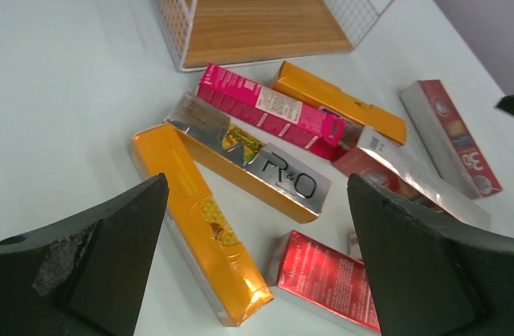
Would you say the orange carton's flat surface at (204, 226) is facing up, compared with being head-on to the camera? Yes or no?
yes
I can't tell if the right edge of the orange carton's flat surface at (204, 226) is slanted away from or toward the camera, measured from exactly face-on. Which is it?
away
